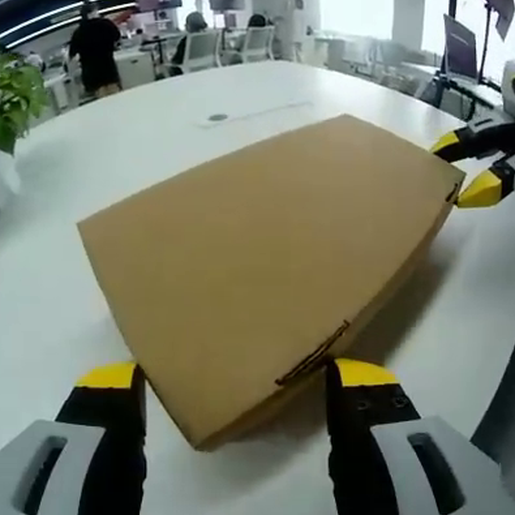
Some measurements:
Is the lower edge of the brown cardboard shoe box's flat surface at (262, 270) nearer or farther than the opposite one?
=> Nearer
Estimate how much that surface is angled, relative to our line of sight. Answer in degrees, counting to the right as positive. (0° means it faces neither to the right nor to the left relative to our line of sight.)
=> 2
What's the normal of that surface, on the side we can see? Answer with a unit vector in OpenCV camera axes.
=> x=0.01, y=-0.64, z=-0.77
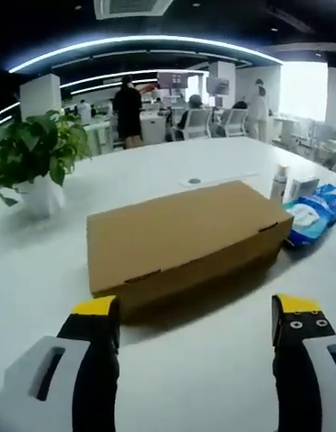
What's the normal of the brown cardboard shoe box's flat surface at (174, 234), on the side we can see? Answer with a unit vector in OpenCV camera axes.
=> x=-0.09, y=-0.82, z=-0.57
